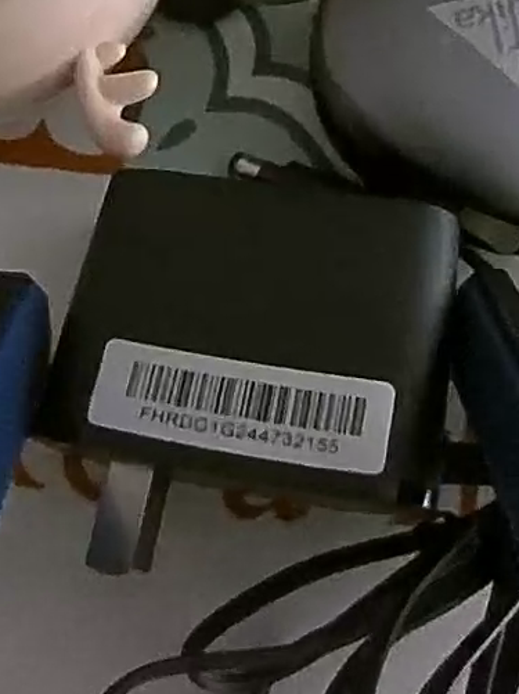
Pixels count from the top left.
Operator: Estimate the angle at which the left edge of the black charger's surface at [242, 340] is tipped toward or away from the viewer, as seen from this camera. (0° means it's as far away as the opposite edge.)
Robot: Away from the viewer by 3 degrees
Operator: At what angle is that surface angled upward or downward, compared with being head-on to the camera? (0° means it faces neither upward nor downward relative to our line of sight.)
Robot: Upward by 13 degrees
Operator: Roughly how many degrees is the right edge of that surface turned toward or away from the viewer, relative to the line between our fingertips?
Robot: Toward the viewer by 3 degrees
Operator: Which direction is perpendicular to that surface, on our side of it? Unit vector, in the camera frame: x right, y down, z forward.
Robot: (-0.03, -0.21, -0.98)
